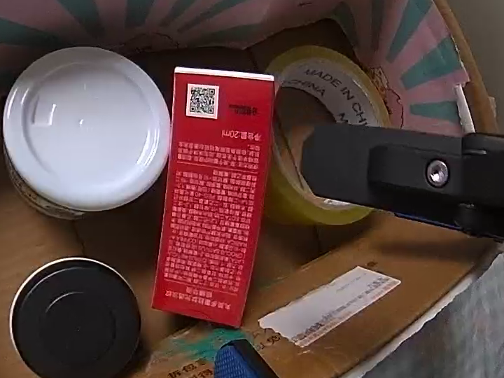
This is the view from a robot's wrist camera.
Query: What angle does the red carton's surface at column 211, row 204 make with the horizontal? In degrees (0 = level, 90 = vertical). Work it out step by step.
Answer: Normal (right, down, forward): x=-0.07, y=0.13, z=-0.99
Up: x=0.47, y=-0.16, z=-0.87
Result: 36 degrees
